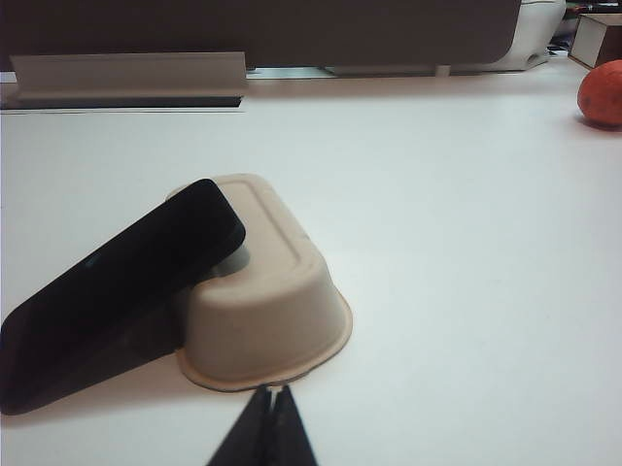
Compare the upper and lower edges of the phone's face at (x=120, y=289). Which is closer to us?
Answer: The lower edge.
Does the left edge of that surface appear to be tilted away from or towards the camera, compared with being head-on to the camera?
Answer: Away from the camera.
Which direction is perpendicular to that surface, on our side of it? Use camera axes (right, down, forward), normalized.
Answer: (-0.40, -0.64, -0.65)
